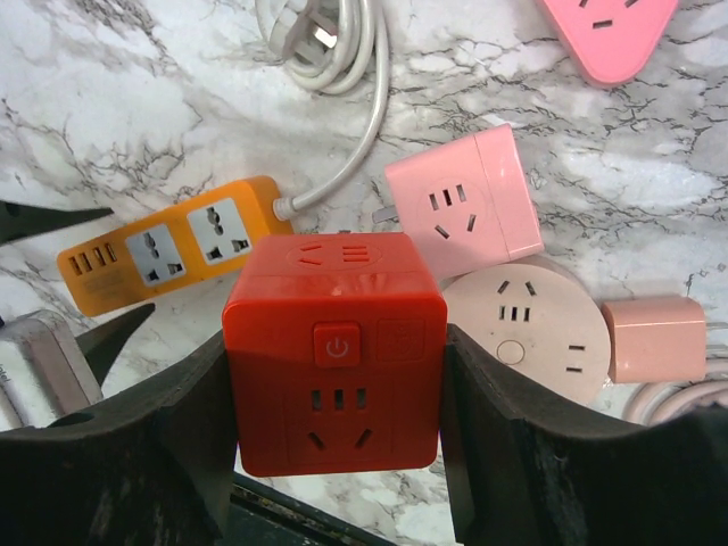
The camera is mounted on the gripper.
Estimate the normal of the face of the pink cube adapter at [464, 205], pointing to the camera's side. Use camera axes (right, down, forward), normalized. x=-0.25, y=0.25, z=-0.94
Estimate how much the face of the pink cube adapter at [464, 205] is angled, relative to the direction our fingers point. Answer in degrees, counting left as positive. 16
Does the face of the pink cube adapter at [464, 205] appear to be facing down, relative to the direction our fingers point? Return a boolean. false
